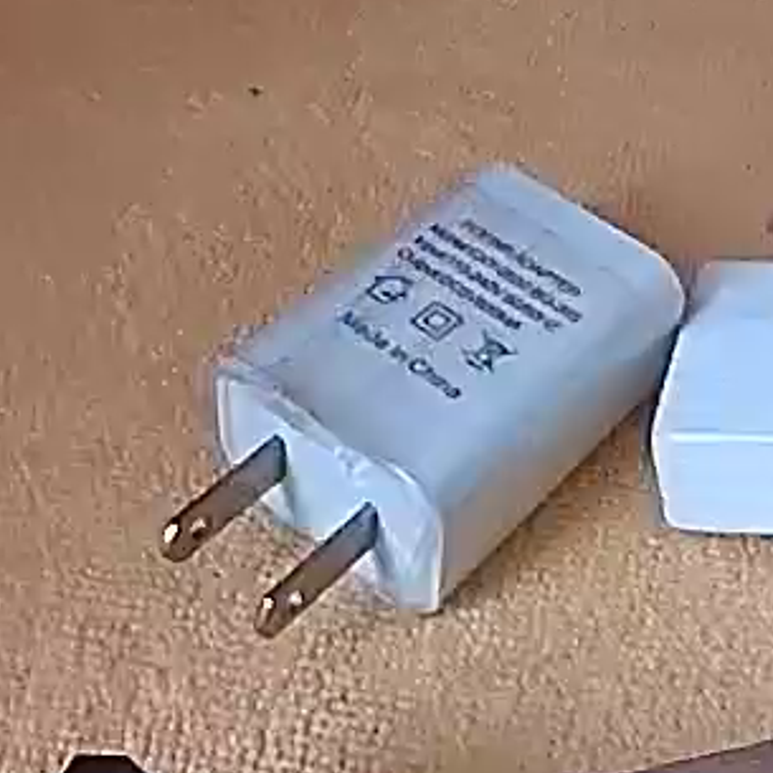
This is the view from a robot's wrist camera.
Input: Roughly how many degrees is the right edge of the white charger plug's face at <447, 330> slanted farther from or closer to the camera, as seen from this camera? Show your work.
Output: Normal (right, down, forward): (0.04, -0.66, -0.75)
Result: Farther from the camera by 6 degrees
